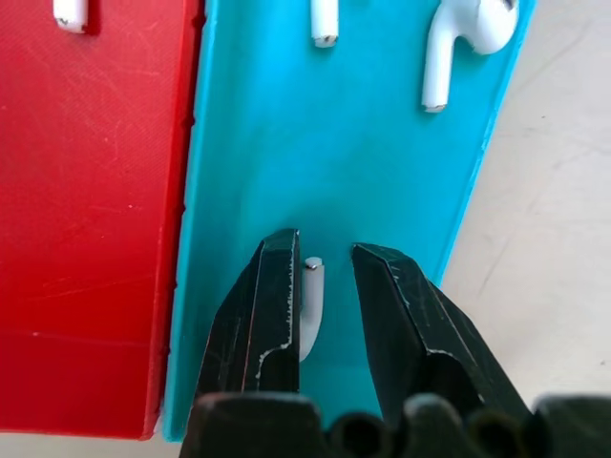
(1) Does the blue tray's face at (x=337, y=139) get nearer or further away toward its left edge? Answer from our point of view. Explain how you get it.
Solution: Normal (right, down, forward): [0.09, 0.28, -0.96]
Result: nearer
